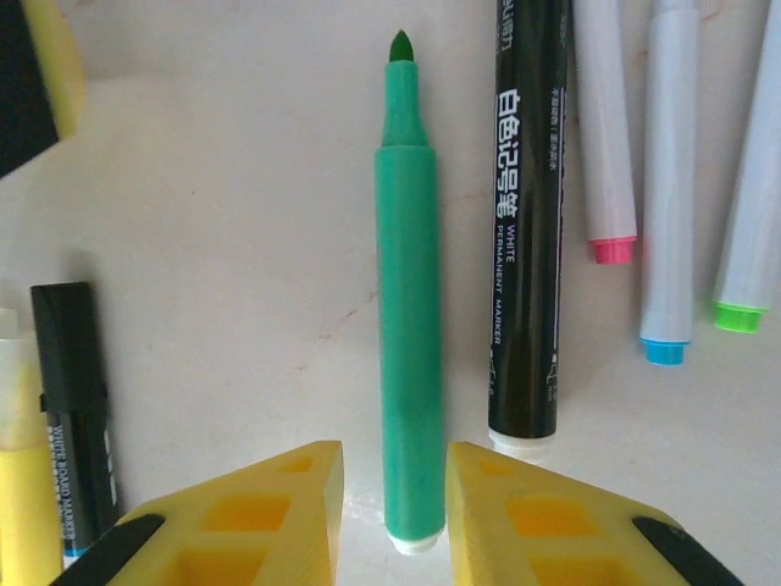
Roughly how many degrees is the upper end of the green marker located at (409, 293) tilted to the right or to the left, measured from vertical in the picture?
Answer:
to the left by 2 degrees
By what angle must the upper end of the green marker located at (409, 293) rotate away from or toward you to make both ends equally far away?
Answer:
turn it away from me by 6 degrees
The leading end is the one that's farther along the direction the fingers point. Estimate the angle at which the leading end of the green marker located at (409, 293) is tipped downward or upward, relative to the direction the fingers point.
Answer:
upward by 68 degrees
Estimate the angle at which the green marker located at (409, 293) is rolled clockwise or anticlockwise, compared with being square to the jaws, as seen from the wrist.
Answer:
anticlockwise by 3 degrees
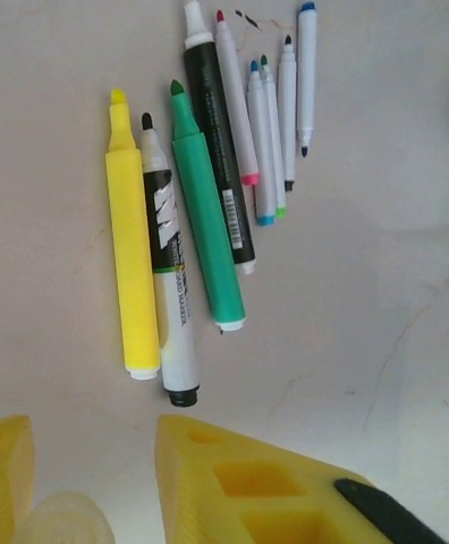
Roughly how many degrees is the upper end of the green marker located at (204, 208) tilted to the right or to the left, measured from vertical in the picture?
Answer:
to the left by 13 degrees
